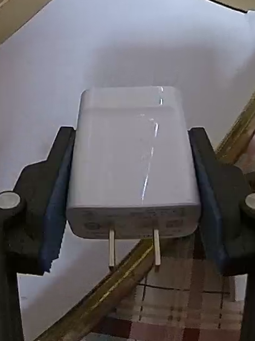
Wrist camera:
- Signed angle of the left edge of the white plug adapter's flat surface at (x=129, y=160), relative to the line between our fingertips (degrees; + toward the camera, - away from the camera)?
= -1
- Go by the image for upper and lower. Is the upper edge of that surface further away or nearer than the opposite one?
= Further away.
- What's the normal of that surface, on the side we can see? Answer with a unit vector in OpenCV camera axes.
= (-0.02, -0.57, -0.82)
